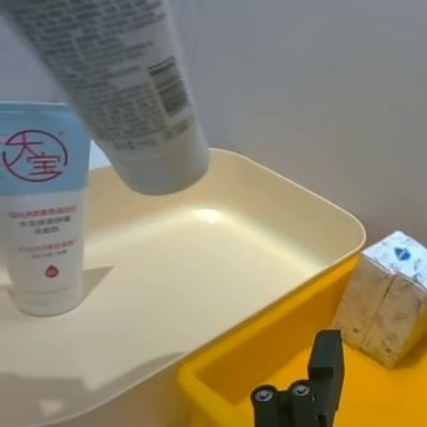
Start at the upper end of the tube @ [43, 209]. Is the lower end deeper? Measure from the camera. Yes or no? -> yes
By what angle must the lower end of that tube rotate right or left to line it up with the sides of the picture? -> turn it left by 1 degree
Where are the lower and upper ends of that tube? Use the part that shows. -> [46, 315] and [41, 102]
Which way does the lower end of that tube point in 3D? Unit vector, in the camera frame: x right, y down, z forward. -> [-0.10, 0.92, 0.39]
